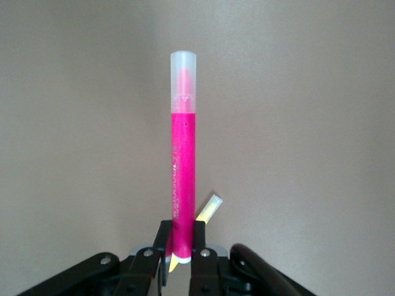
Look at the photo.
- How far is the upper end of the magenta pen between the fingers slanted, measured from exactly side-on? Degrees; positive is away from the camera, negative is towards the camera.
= -9
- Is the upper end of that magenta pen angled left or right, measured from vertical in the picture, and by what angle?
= 0 deg
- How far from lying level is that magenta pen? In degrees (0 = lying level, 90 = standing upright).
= 2 deg
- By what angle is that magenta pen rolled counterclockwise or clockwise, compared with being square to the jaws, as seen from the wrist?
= 1 deg clockwise
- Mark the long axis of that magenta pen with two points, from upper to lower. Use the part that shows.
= 183,51 and 183,263
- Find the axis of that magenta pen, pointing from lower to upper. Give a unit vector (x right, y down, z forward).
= (0.01, -0.99, -0.10)
